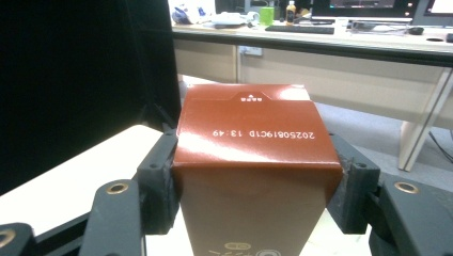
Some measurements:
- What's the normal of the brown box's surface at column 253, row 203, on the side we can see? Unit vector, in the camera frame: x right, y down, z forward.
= x=-0.01, y=0.62, z=-0.78
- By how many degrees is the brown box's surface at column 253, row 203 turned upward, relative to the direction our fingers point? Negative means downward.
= -21
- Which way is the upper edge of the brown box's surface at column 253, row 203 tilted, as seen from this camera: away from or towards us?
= Towards.
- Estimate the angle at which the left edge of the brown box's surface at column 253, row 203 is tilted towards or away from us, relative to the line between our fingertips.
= 1° away.
